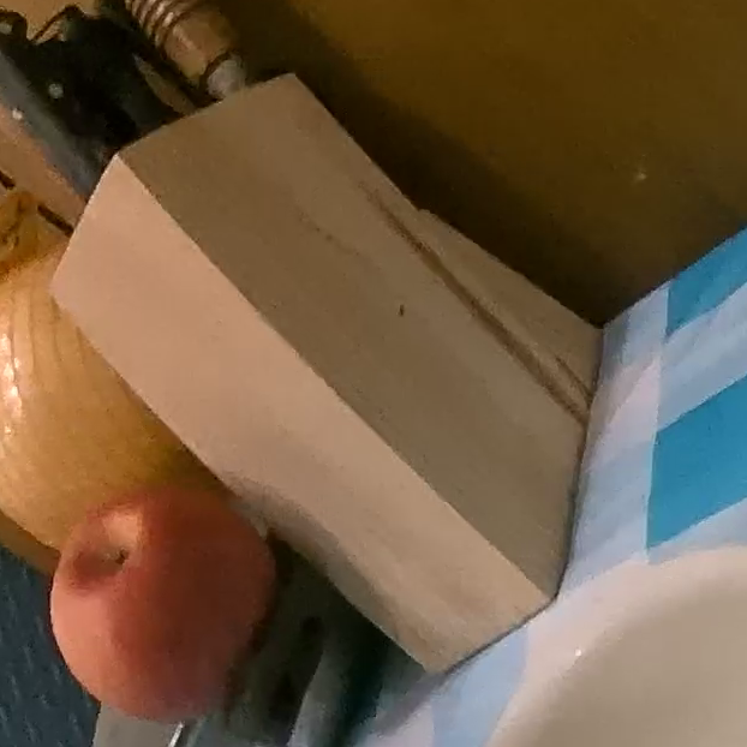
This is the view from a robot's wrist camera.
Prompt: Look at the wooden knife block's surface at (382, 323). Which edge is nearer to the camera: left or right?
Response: left

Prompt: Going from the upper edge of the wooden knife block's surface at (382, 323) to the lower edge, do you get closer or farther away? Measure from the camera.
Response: closer

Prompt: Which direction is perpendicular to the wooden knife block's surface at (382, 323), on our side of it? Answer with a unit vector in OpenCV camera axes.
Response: [0.54, -0.54, -0.65]

